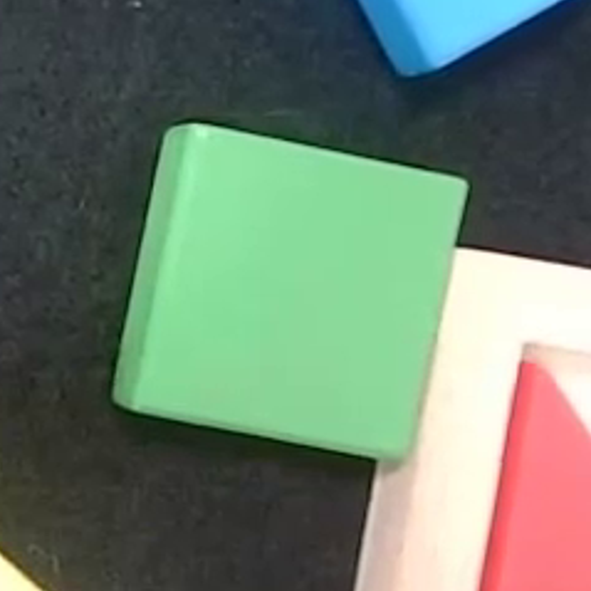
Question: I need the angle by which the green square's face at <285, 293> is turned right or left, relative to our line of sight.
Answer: right by 25°

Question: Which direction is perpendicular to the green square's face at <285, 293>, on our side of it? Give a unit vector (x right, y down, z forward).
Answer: [0.43, 0.05, -0.90]

